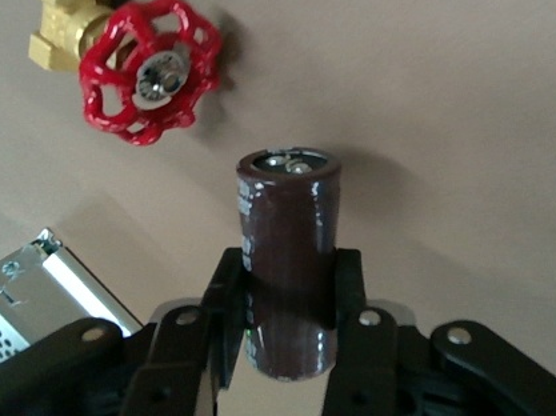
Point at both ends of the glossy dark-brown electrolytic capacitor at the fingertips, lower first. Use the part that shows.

296,379 and 282,149

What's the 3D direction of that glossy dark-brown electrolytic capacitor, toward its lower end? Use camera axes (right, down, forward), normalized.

x=0.06, y=0.92, z=0.38

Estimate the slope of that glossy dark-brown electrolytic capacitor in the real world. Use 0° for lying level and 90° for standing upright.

4 deg

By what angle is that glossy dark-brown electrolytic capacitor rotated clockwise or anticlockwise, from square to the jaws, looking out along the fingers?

anticlockwise by 1 deg

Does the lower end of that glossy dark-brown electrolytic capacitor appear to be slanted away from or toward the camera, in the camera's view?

away from the camera

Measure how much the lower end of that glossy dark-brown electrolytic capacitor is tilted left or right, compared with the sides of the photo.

right by 3 deg

